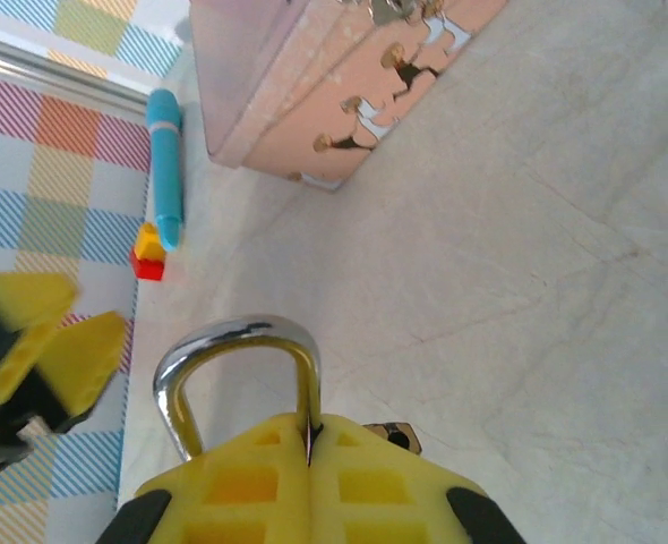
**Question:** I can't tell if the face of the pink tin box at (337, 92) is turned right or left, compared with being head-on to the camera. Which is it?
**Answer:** right

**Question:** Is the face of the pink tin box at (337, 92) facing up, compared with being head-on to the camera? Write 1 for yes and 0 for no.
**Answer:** 0

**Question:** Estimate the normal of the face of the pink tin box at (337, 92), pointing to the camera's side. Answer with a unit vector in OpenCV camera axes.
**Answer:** x=0.29, y=0.82, z=-0.49

